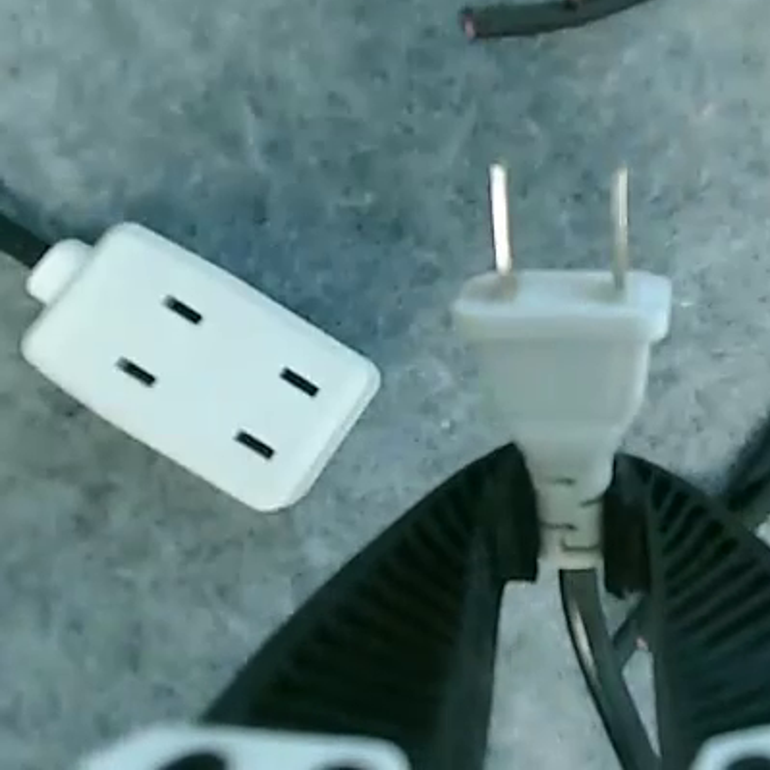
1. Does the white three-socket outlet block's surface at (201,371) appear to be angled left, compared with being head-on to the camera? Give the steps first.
Normal (right, down, forward): (-0.10, -0.05, -0.99)
Result: yes
